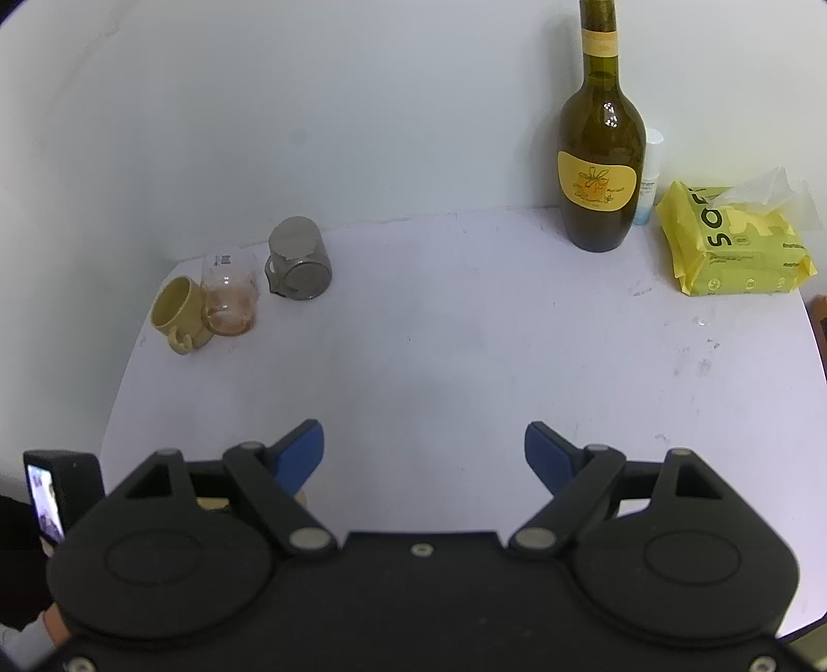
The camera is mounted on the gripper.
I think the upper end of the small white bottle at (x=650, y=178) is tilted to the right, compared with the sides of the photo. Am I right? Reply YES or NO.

YES

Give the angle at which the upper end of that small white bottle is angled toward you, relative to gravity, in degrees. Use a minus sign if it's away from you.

-9

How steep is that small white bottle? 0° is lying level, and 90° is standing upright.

81 deg

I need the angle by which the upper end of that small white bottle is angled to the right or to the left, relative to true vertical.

0 deg

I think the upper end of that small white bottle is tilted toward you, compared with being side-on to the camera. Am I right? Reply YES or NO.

YES

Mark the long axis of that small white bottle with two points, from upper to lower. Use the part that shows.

(x=657, y=129) and (x=640, y=227)

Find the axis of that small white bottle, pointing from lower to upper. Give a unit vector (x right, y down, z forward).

(-0.18, -0.63, -0.75)

